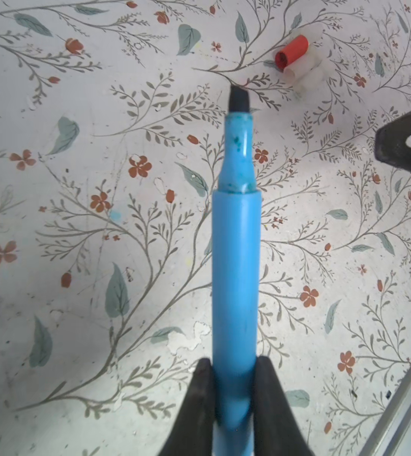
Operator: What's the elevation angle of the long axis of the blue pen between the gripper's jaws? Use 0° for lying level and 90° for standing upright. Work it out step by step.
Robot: Ends: lower (231, 455); upper (237, 85)
Axis, upper to lower (right, down, forward): (0.00, 0.99, 0.17)
Up: (0.27, -0.19, -0.94)
Result: 21°
